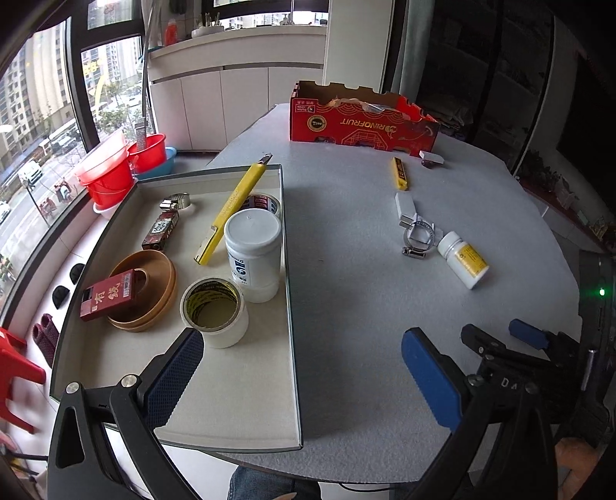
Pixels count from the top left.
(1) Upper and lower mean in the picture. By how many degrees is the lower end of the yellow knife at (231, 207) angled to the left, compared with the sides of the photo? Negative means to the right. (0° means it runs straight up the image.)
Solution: 33
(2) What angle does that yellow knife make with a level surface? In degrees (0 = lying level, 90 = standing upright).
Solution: 30°
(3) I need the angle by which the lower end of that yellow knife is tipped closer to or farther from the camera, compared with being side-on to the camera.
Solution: 7° closer to the camera
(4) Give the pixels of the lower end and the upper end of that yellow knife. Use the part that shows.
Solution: (197, 263) and (269, 153)
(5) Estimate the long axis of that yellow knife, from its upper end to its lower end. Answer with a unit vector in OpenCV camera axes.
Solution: x=-0.51, y=0.85, z=-0.12
